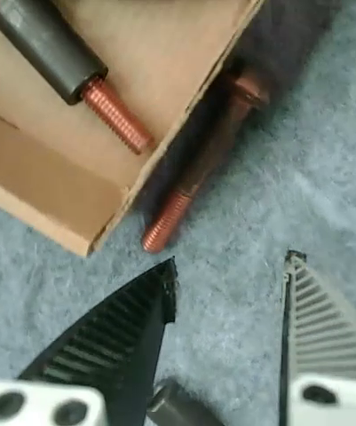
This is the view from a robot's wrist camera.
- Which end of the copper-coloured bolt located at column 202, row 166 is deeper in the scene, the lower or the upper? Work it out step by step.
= Ends: lower column 146, row 251; upper column 262, row 75
Axis, upper to lower (right, down, forward): (-0.52, 0.78, 0.37)
Result: Lower.
